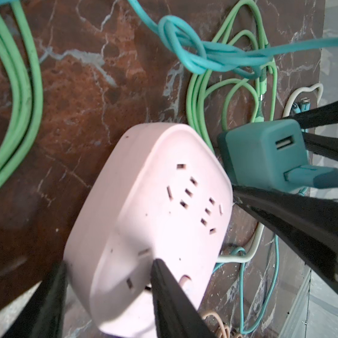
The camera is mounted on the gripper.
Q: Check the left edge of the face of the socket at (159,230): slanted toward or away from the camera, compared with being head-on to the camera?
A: Toward the camera
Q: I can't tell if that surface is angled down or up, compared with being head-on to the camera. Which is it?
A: Down
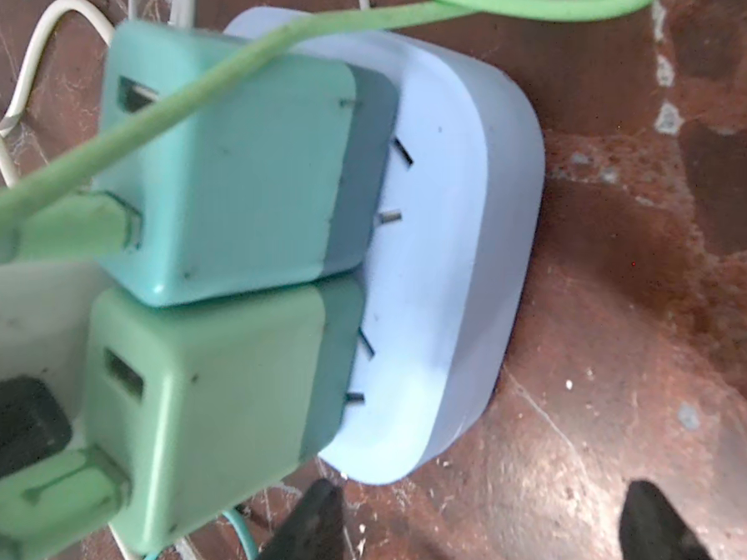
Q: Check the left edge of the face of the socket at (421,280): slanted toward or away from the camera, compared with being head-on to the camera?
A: Away from the camera
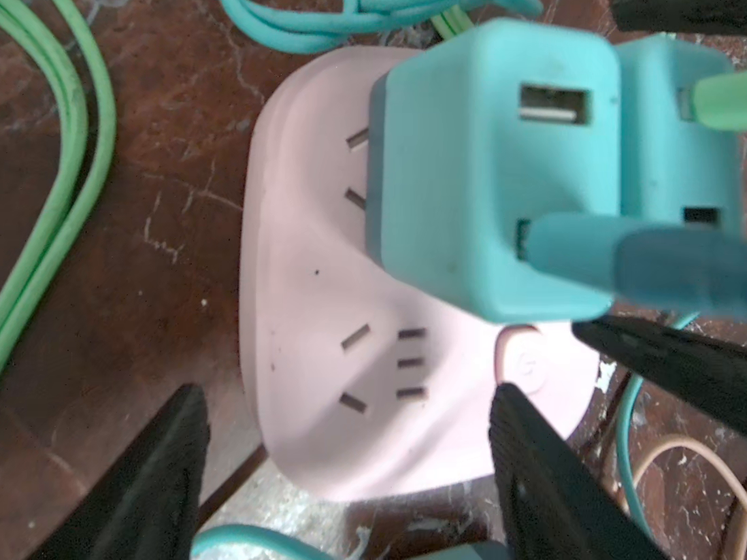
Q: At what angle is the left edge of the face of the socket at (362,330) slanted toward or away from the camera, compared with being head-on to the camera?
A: Toward the camera by 23°
